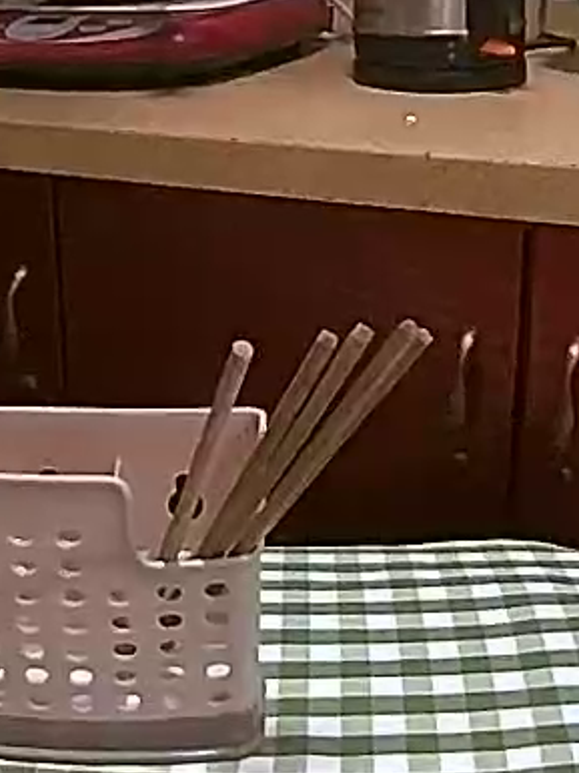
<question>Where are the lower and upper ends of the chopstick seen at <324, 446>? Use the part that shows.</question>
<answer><226, 565> and <420, 325></answer>
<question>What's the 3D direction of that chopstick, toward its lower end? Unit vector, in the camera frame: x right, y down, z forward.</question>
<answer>[-0.46, 0.63, 0.63]</answer>
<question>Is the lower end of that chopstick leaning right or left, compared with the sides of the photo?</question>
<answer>left</answer>
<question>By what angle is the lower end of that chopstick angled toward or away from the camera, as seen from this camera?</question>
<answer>41 degrees away</answer>
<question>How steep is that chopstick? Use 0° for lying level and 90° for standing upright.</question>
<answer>55 degrees</answer>
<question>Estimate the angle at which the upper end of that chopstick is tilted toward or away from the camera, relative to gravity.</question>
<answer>21 degrees toward</answer>
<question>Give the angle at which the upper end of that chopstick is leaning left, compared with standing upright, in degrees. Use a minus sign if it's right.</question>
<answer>-30</answer>
